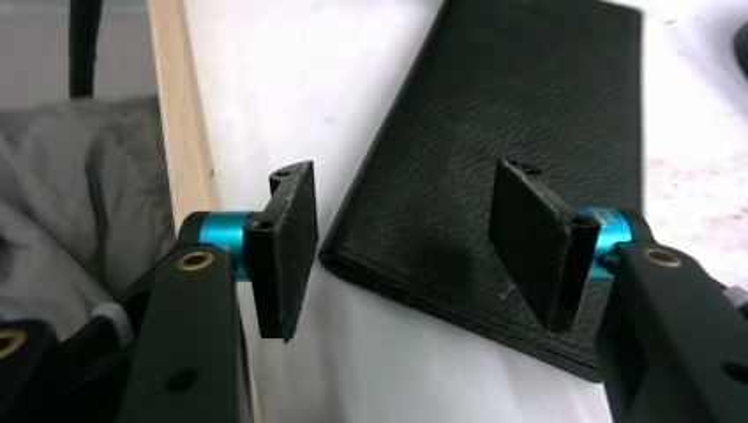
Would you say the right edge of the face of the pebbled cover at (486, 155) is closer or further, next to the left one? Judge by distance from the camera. further
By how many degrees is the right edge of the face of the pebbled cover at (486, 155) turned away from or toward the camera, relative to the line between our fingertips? 8 deg away from the camera
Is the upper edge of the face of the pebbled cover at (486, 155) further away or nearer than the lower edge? further away
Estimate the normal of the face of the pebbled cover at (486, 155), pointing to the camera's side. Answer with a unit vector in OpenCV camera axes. x=0.14, y=-0.47, z=-0.87
